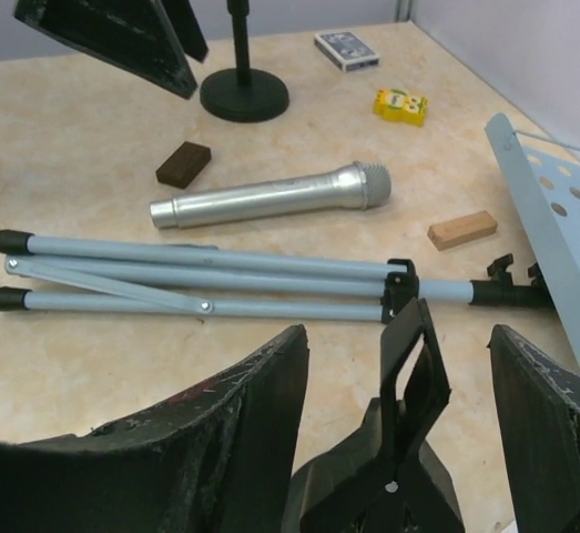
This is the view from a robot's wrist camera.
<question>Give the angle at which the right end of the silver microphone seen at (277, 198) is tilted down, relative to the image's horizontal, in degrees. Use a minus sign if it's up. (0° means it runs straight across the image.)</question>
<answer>-9</answer>
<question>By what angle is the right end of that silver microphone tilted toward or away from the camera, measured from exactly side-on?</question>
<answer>away by 4°</answer>
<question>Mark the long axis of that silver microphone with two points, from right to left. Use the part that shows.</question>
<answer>(390, 181) and (151, 217)</answer>
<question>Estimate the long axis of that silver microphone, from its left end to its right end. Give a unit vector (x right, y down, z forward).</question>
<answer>(0.98, -0.19, 0.06)</answer>
